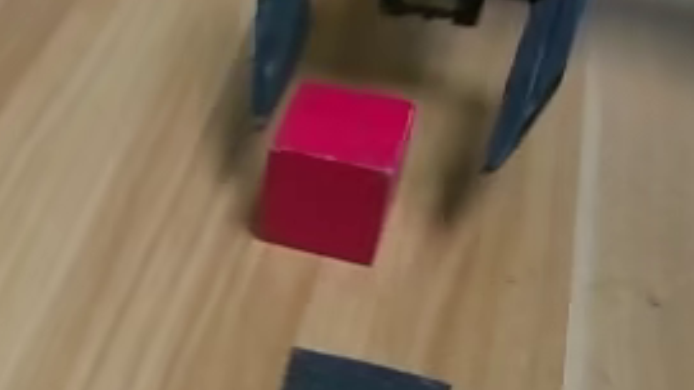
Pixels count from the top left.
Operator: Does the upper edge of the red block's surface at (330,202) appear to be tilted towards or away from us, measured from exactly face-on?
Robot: Towards.
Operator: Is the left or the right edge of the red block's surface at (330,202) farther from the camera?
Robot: Left.
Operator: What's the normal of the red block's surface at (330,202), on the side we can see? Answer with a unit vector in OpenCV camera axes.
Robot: (-0.22, 0.56, -0.80)
